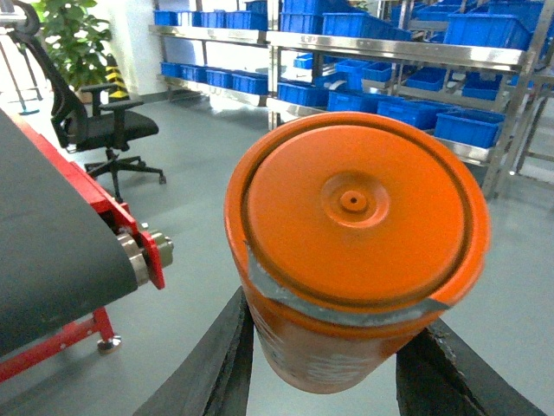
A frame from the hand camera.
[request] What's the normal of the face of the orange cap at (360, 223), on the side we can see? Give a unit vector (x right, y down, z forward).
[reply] (-0.01, -0.25, -0.97)
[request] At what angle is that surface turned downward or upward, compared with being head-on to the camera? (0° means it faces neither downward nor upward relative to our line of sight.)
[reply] Upward by 12 degrees.
